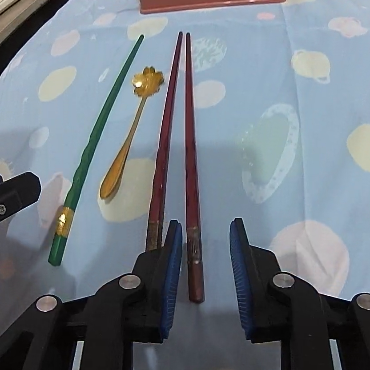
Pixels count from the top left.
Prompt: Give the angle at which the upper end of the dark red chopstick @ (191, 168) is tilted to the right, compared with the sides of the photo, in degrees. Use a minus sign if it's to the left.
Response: -2

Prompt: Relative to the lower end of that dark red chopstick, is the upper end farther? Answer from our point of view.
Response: Yes

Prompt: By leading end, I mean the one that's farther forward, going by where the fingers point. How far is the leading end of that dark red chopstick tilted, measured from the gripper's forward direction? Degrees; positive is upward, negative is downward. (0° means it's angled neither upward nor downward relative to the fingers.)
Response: 41

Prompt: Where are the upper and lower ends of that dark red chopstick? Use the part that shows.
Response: (188, 33) and (196, 303)

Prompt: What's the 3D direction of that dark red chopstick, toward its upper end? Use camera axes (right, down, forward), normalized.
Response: [-0.01, -0.87, 0.49]

